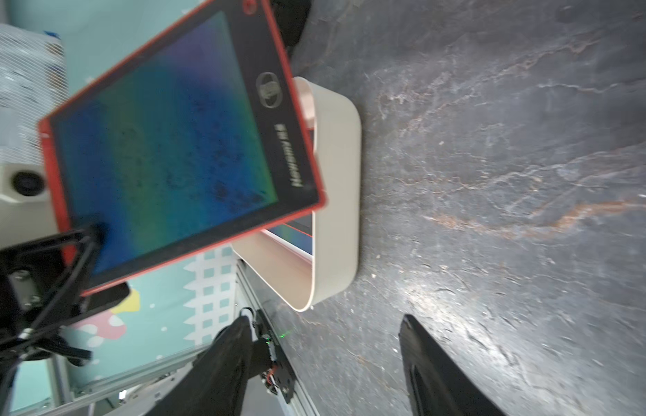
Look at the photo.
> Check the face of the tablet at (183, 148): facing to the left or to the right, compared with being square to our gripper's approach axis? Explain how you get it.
Normal (right, down, forward): x=-0.31, y=0.07, z=-0.95
Fingers: x=0.02, y=-0.47, z=0.88
Result: Left.
